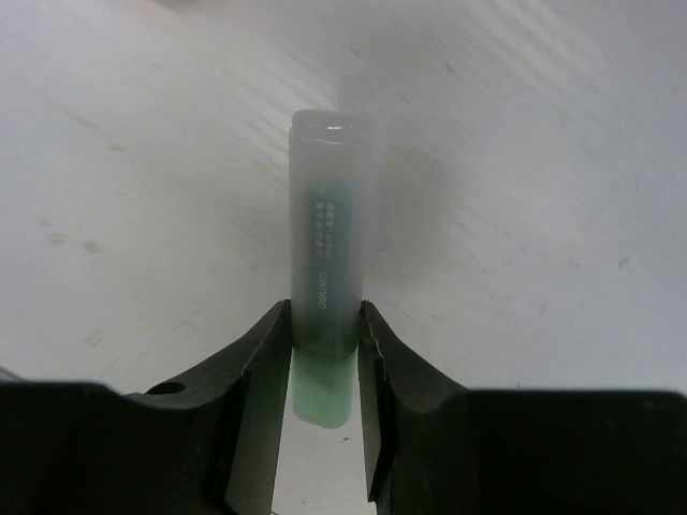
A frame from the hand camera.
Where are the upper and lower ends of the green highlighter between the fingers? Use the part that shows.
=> 327,110 and 319,427
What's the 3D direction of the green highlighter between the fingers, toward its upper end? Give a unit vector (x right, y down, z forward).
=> [0.04, -0.92, -0.38]
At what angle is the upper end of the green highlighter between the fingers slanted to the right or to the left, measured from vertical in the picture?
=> 1 degree right
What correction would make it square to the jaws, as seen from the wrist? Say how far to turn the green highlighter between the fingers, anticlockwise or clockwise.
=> turn it 2 degrees anticlockwise
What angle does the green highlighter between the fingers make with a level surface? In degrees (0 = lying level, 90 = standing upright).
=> 6 degrees
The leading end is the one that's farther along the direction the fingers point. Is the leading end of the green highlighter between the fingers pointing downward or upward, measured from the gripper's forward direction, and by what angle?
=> 63 degrees up
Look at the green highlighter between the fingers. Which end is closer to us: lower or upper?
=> upper
